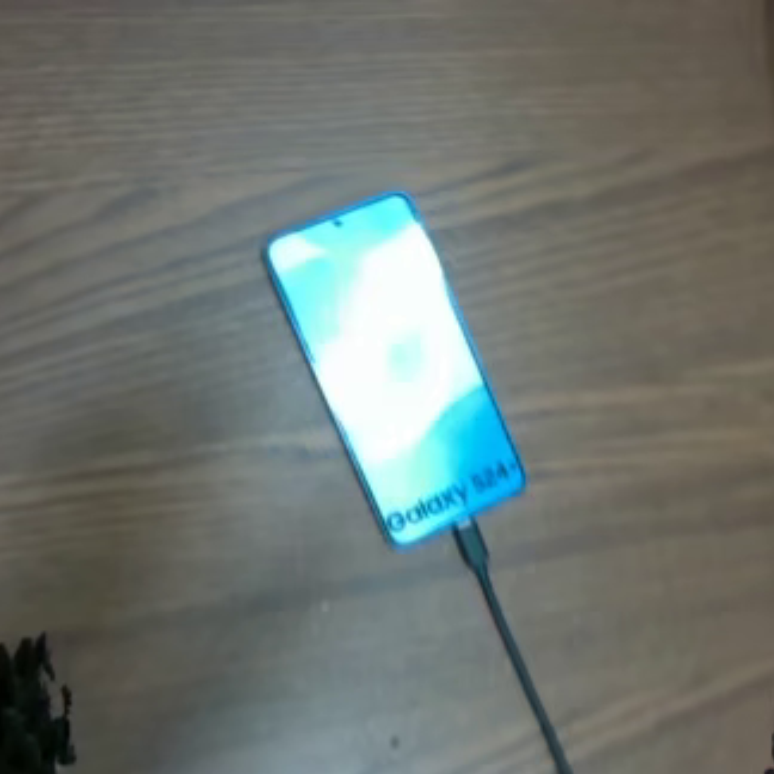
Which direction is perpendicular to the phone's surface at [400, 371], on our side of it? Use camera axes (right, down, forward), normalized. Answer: [0.17, -0.05, -0.98]
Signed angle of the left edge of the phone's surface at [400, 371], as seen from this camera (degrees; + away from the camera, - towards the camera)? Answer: -11
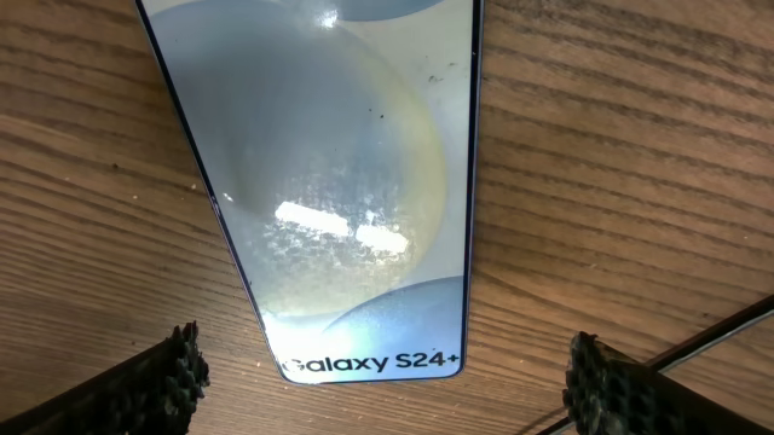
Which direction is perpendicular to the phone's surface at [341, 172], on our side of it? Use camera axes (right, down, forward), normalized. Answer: [0.00, 0.55, -0.83]
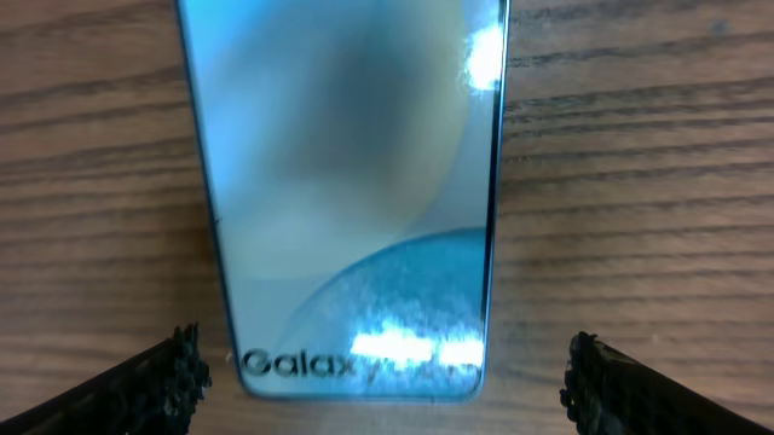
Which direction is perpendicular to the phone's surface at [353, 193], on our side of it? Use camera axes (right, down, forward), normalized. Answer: [-0.04, 0.31, -0.95]
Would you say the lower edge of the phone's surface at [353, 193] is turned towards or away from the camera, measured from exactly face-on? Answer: Away
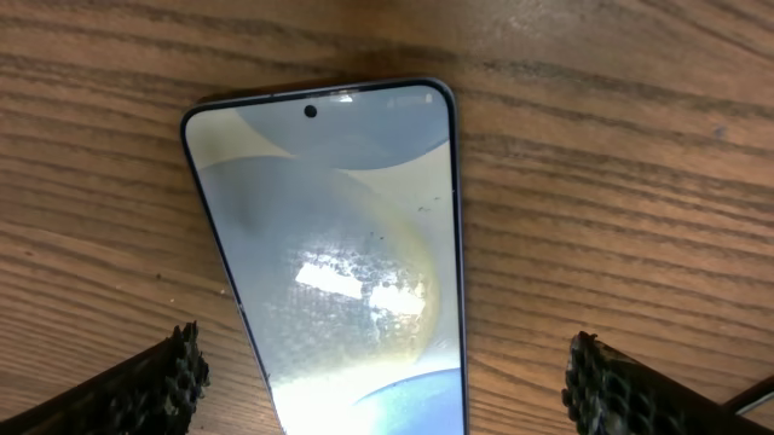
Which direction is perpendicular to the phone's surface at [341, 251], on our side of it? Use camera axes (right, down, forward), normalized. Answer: [-0.03, 0.43, -0.90]
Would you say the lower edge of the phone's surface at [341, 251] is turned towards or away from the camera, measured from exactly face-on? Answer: Away
